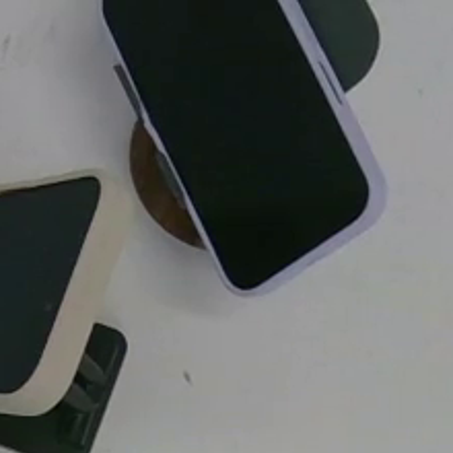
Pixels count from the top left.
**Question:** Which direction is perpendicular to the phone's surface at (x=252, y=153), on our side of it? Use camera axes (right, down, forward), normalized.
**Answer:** [-0.55, 0.00, -0.84]

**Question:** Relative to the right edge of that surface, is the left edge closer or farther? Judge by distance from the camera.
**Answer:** farther

